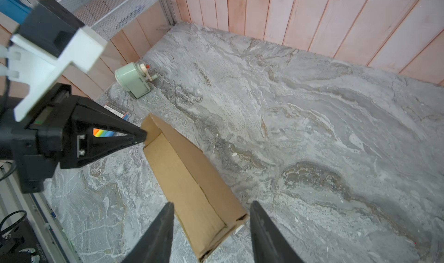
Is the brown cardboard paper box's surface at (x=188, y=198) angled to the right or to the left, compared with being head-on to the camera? Left
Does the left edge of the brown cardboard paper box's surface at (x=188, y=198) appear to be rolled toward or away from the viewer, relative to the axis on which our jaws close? Away
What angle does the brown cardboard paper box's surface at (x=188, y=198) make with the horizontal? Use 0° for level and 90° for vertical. 13°
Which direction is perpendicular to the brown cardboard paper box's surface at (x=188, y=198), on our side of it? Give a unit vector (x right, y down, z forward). x=-0.29, y=-0.30, z=-0.91
